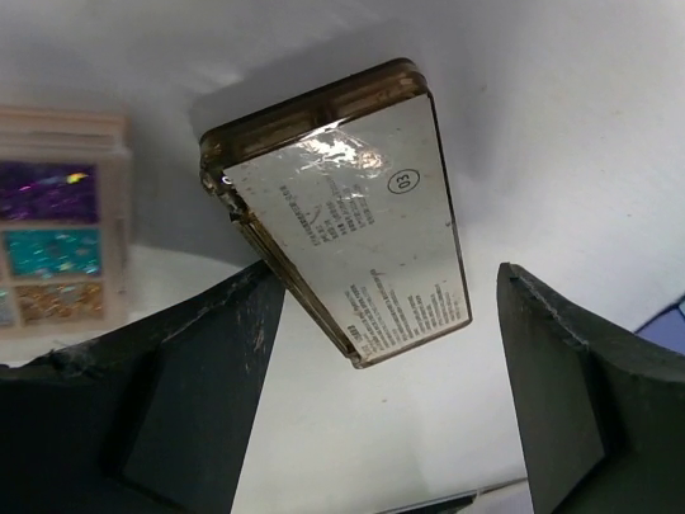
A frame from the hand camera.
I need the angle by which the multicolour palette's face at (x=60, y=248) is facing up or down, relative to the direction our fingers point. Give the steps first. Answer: Normal (right, down, forward): (0.25, 0.79, -0.56)
Fingers: (0.08, -0.82, 0.56)
Result: 1 degree down.
